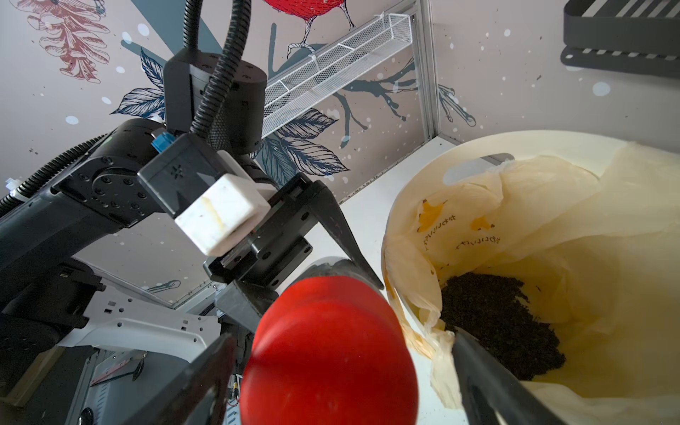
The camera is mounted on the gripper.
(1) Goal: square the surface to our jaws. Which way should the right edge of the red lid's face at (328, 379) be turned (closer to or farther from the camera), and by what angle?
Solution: turn it closer to the camera by 3 deg
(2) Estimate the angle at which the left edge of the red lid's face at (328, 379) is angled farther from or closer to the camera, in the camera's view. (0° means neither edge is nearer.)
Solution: 0 deg
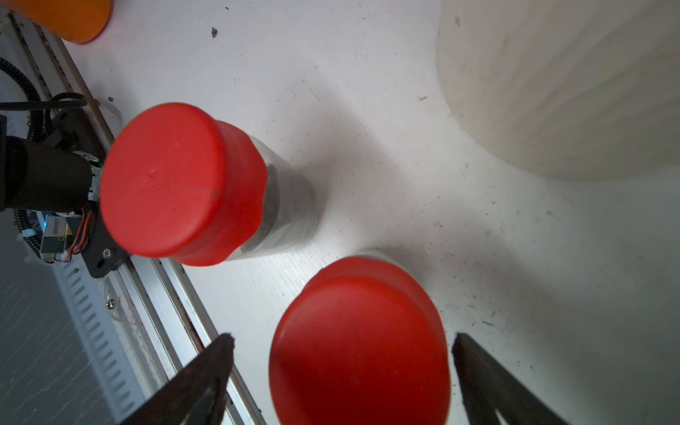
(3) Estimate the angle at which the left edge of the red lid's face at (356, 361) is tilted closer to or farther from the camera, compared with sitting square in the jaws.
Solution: farther from the camera by 11 deg
